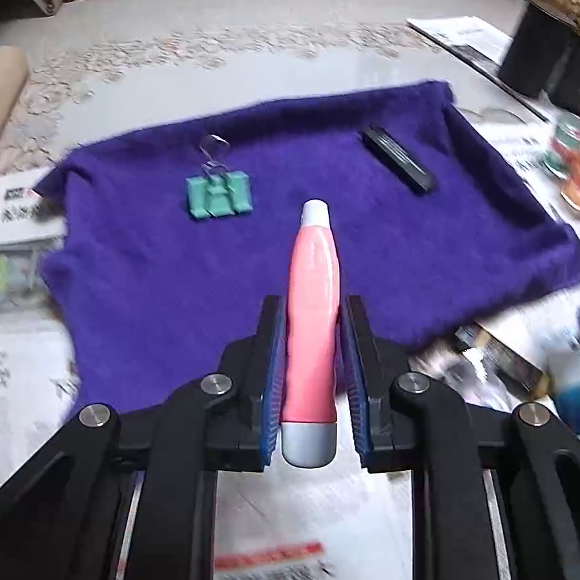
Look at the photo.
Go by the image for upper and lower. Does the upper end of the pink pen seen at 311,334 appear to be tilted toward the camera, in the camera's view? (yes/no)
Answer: No
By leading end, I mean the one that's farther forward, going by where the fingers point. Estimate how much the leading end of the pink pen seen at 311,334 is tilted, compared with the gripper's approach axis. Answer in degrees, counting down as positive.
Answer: -44
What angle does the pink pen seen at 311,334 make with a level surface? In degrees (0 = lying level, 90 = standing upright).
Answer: 10°
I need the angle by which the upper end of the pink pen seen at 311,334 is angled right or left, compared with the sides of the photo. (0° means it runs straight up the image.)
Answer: Right by 2°
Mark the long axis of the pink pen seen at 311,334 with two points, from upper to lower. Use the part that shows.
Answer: 316,199 and 306,468
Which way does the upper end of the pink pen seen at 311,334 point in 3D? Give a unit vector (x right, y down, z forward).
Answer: (0.06, -0.95, 0.31)
